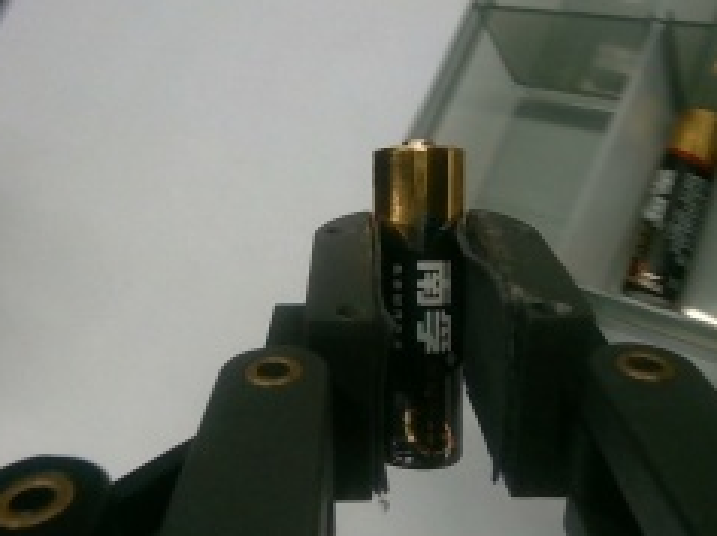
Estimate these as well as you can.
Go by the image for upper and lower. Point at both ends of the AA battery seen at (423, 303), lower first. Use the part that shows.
(428, 467) and (417, 140)
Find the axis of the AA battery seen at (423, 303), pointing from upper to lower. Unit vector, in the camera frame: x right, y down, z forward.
[0.03, 1.00, -0.07]
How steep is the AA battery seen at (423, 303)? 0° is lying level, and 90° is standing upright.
16°.
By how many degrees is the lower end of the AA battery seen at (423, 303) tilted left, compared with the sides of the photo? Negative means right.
-2
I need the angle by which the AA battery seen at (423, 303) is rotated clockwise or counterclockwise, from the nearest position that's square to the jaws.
2° counterclockwise.
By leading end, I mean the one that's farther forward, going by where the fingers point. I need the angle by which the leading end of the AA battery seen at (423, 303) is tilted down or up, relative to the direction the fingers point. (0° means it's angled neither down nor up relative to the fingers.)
70° up.
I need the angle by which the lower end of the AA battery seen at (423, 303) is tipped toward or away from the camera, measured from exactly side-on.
1° toward.
